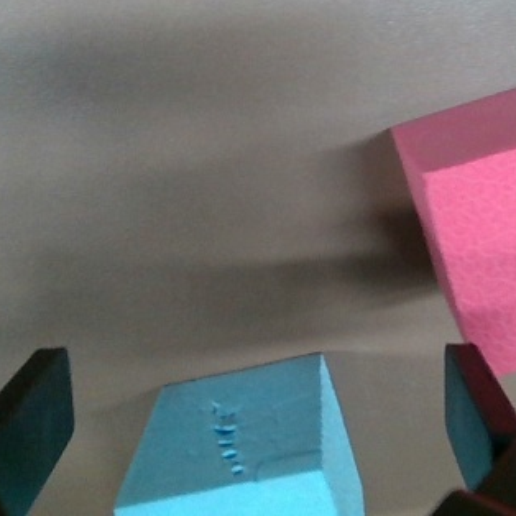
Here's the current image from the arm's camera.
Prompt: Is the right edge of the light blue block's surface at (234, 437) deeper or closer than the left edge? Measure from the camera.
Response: Closer.

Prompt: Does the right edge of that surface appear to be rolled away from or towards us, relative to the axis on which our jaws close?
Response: Towards.

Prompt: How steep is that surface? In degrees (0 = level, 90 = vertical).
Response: 88 degrees.

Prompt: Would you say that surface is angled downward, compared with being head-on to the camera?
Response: No.

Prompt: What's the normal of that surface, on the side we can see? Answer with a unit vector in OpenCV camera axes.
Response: [-0.27, -0.88, -0.38]

